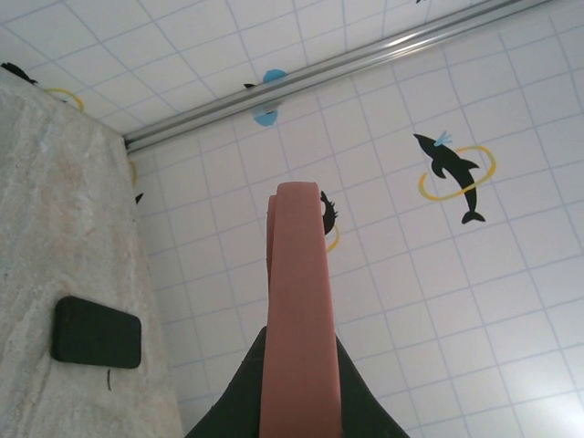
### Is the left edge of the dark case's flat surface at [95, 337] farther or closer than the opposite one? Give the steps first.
Normal (right, down, forward): x=0.96, y=-0.26, z=-0.13
Result: Closer

